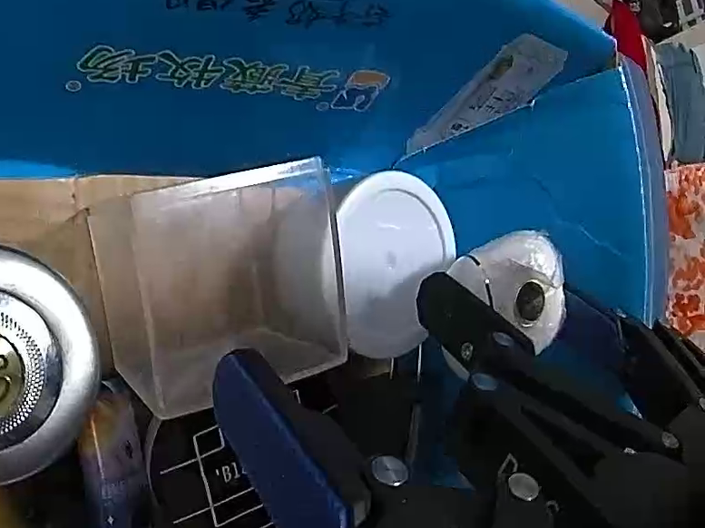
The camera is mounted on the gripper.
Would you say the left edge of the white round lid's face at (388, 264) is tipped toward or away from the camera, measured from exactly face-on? toward
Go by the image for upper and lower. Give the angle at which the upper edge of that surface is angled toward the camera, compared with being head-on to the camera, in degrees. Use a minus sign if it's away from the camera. 1
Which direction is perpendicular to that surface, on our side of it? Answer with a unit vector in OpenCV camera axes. x=0.59, y=0.02, z=-0.81
